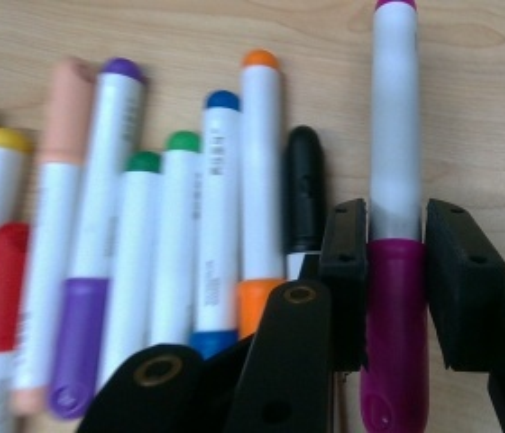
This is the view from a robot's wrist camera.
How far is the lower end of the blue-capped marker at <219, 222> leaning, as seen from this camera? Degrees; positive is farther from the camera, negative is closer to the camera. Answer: -12
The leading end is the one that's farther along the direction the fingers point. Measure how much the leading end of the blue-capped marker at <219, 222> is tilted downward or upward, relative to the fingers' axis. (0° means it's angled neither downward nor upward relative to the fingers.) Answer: 61 degrees upward
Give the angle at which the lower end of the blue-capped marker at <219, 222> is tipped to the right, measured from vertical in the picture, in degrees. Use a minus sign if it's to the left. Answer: -2
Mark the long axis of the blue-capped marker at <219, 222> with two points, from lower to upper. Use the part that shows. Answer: <215, 355> and <224, 90>
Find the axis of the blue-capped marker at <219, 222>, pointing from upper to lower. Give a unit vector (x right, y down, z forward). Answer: x=-0.02, y=0.98, z=-0.20
